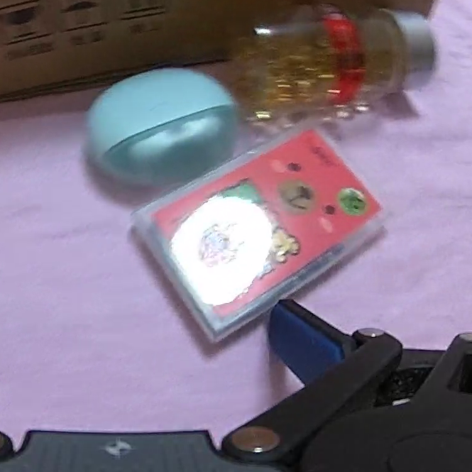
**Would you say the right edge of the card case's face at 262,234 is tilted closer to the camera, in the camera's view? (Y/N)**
N

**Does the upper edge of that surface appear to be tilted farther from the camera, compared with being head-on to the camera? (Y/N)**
Y

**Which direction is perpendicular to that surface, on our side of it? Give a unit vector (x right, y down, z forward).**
[0.14, -0.42, -0.90]

